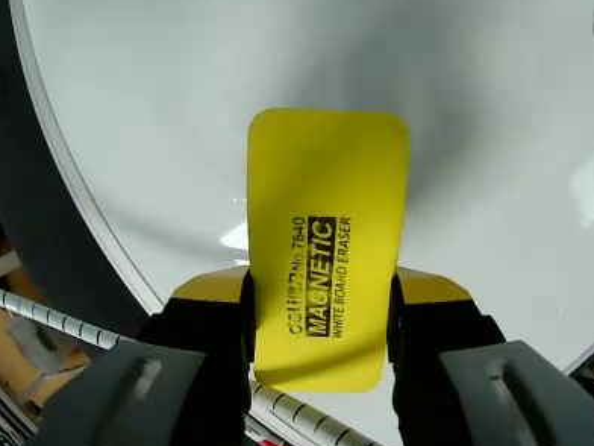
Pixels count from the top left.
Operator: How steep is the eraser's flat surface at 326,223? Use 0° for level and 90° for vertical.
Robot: 6°
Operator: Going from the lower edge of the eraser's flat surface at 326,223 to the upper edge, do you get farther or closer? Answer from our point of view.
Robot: closer
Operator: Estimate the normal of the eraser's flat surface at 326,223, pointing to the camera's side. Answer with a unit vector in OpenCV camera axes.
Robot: x=-0.09, y=0.22, z=-0.97
